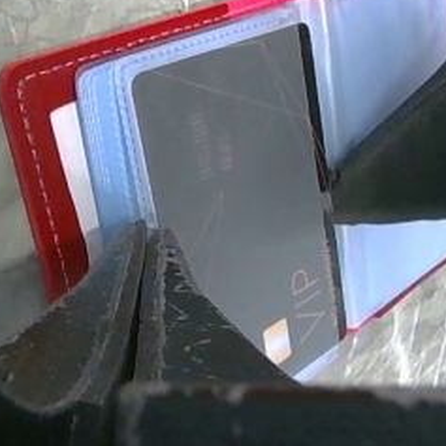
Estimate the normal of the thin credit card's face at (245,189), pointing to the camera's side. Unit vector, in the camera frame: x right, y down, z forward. (0.70, 0.13, -0.70)
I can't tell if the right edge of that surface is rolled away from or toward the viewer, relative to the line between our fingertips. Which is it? Away from the viewer.
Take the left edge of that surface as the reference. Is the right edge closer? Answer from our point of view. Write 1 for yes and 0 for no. 0
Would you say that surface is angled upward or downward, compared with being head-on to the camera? Downward.
